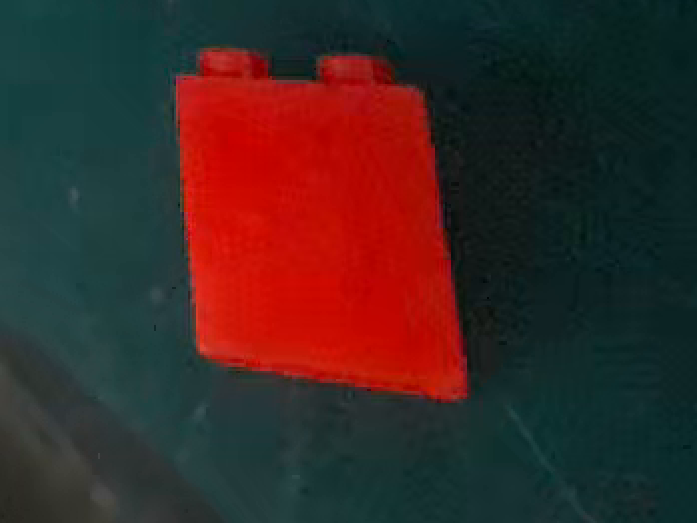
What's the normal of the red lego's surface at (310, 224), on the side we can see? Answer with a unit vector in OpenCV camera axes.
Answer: [-0.04, -0.06, -1.00]
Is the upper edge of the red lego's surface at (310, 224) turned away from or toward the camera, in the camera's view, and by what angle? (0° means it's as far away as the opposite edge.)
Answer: 4 deg away.
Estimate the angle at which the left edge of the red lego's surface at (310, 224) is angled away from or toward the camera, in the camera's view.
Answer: 3 deg away.
